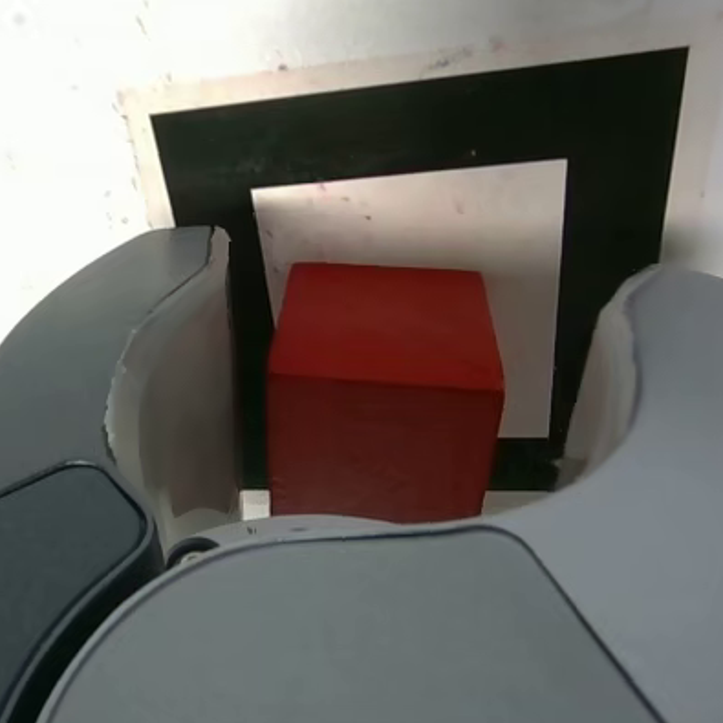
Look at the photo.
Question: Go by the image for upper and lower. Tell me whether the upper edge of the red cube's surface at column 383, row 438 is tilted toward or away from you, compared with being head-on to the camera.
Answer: toward me

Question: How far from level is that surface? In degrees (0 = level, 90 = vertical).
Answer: 4 degrees

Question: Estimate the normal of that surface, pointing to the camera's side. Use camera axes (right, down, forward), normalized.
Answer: [-0.02, 0.55, -0.84]

